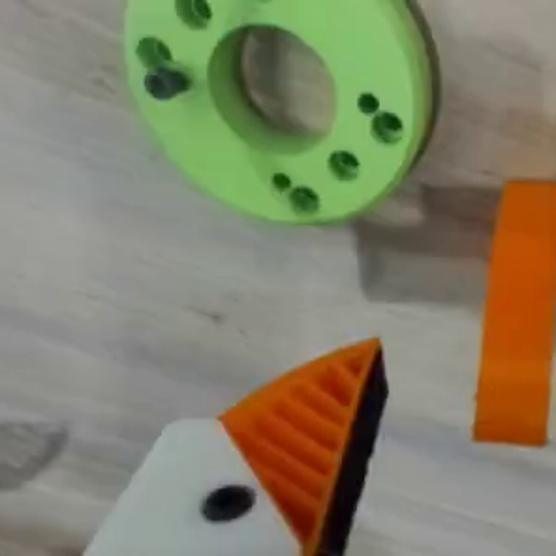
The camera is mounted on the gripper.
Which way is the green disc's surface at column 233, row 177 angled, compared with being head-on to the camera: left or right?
left
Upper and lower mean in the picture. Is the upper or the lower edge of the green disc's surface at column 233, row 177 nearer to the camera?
upper
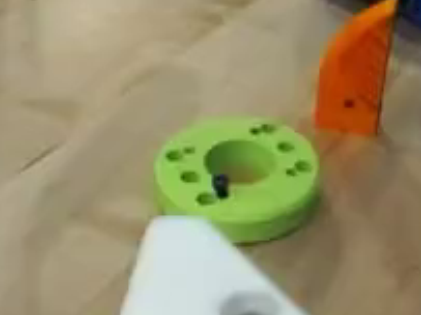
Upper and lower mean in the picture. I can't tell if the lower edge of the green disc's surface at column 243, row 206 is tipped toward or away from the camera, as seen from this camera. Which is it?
toward
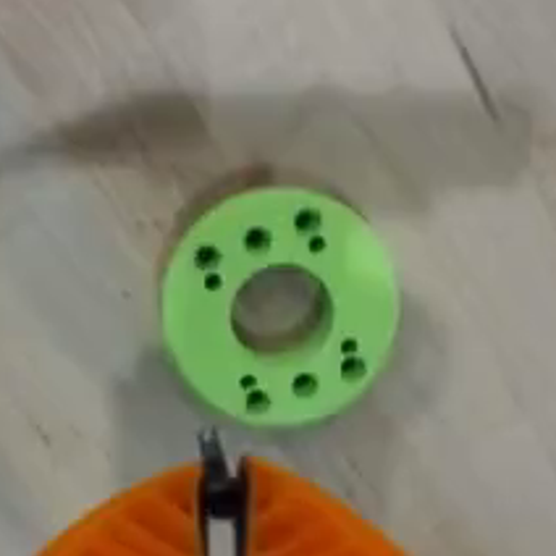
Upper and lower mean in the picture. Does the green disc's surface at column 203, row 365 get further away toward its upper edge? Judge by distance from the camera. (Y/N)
N
